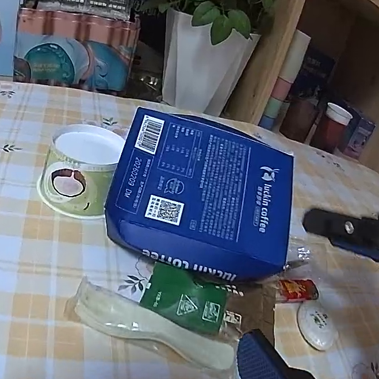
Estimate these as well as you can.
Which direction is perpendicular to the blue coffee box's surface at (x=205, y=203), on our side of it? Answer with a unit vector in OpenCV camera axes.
(0.18, -0.47, -0.86)
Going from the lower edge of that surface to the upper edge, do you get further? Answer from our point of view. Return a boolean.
true
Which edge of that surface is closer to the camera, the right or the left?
the left edge
